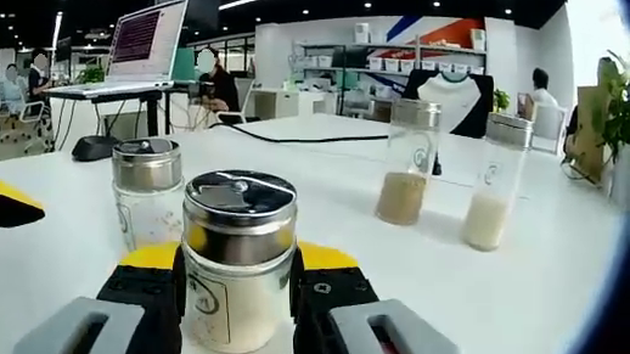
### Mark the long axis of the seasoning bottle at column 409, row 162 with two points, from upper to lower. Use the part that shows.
column 418, row 100 and column 394, row 224

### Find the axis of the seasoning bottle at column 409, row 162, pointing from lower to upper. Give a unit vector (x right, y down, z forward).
(0.11, -0.94, -0.33)

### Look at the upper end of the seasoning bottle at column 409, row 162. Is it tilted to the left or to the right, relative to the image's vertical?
right

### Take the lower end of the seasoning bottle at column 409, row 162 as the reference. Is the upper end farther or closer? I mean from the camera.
closer

